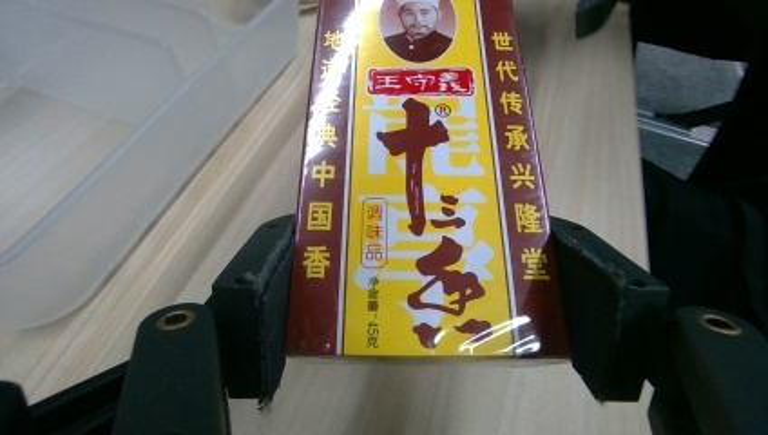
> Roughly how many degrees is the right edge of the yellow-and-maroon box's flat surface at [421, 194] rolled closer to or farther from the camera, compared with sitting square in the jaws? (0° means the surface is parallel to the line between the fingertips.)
closer to the camera by 1 deg
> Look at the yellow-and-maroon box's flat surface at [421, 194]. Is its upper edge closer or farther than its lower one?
farther
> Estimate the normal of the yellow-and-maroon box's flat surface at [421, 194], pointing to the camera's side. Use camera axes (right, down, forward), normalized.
(-0.02, -0.37, -0.93)
